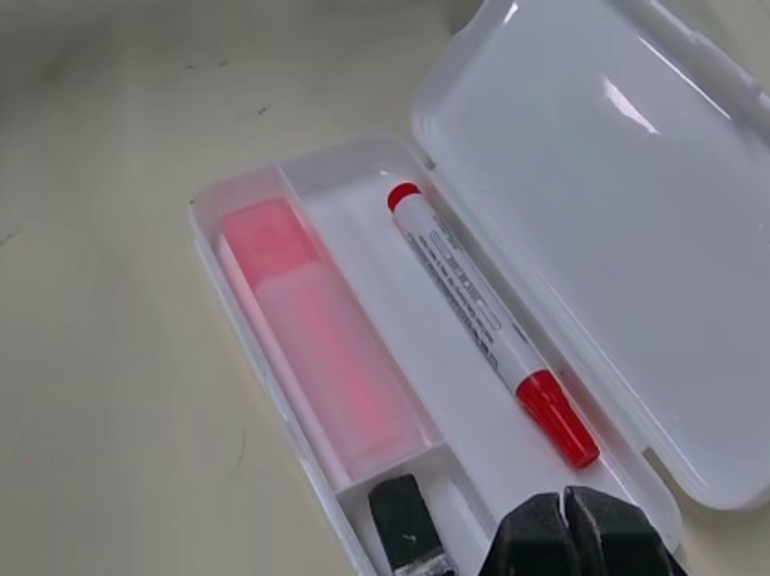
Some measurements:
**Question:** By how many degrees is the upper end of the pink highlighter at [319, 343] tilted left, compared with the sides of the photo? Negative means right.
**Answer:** 29

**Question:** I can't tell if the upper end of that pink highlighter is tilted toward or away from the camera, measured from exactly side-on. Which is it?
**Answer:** away

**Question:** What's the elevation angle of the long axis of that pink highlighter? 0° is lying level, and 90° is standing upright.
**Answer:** 5 degrees

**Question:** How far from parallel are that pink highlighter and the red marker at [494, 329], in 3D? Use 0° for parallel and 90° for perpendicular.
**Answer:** 5 degrees

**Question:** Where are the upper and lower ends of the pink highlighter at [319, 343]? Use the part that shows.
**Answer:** [243, 207] and [388, 469]

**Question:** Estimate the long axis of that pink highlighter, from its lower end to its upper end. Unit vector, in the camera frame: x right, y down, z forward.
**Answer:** [-0.44, -0.73, 0.52]

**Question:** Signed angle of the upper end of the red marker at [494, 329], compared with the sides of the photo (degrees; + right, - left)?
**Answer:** -34

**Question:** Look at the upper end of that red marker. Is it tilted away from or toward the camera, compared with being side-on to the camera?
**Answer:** away

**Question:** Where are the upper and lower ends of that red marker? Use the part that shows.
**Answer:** [397, 186] and [586, 465]

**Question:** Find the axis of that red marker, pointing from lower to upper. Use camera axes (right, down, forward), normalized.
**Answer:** [-0.42, -0.69, 0.59]

